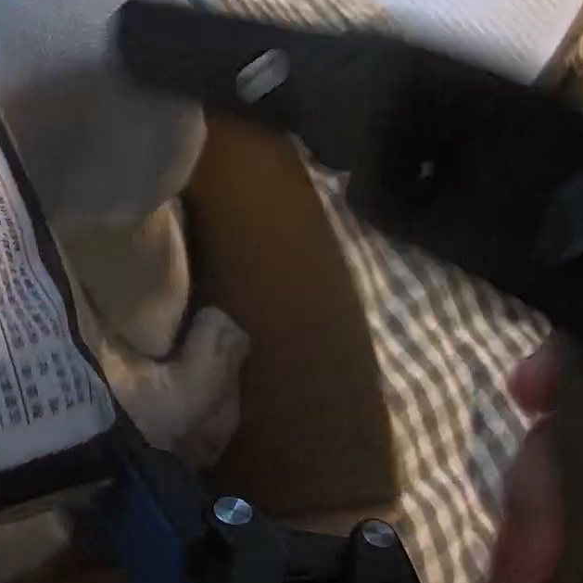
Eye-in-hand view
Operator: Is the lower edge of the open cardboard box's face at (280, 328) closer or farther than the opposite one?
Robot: farther
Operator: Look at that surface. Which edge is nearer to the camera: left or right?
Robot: right
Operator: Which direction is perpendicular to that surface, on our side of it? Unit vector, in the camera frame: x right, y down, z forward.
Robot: [-0.60, 0.11, -0.79]
